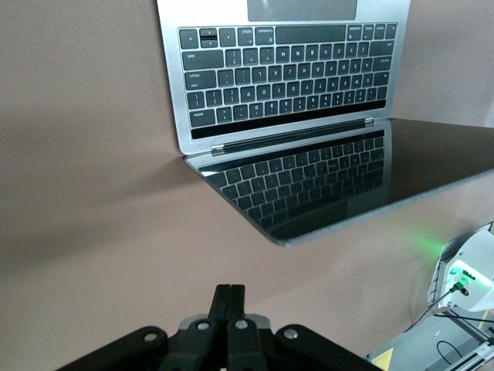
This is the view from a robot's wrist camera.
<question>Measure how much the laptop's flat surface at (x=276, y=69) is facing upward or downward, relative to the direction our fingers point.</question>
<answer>downward by 20°</answer>
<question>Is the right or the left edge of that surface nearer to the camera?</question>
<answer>the left edge</answer>
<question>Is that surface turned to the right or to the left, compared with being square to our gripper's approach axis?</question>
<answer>to the right</answer>
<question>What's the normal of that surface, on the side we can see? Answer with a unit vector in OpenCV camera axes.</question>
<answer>(0.42, 0.37, -0.83)</answer>
